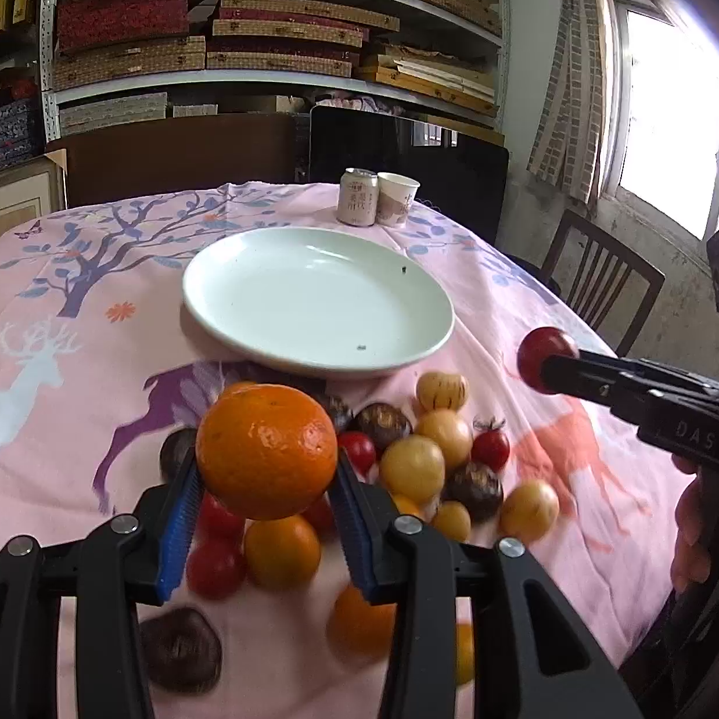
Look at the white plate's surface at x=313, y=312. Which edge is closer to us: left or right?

left

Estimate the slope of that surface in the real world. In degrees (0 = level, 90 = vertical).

1 degree

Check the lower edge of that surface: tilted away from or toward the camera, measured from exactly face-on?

toward

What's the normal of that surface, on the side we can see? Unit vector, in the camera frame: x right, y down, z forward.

x=0.22, y=-0.75, z=-0.62

